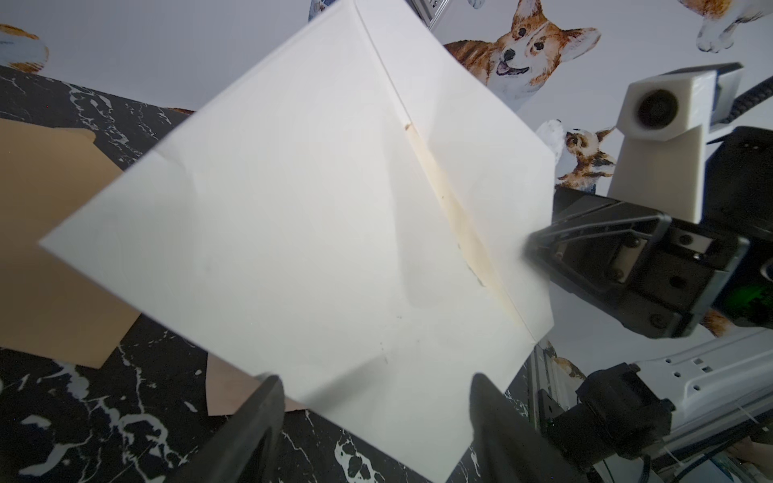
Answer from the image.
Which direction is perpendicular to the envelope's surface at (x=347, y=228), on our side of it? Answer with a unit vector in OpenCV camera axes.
(0.52, 0.15, -0.84)
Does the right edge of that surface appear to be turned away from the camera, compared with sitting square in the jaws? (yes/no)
Yes
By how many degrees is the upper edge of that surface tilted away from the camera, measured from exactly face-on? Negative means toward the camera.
-7
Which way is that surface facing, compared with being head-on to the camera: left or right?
Right
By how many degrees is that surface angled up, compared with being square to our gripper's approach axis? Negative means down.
18
